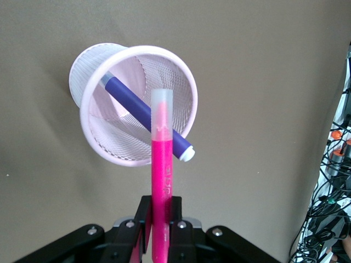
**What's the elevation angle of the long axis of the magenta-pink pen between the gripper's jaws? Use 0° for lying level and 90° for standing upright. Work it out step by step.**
Ends: upper (x=162, y=88); lower (x=161, y=262)
Axis, lower to upper (right, down, forward): x=0.02, y=-1.00, z=-0.09
Up: x=0.52, y=0.38, z=-0.76
Result: 17°

